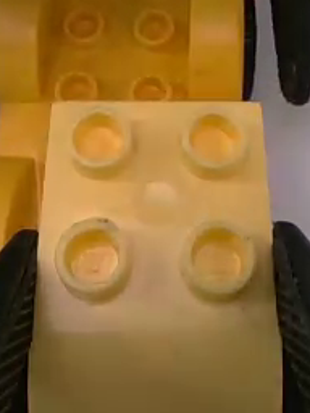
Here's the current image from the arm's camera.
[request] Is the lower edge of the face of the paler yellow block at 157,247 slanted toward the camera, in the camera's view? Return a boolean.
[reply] true
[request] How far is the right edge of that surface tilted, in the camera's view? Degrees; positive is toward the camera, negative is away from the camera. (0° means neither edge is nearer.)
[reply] 0
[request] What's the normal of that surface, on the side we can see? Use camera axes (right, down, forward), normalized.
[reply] [-0.01, -0.28, -0.96]
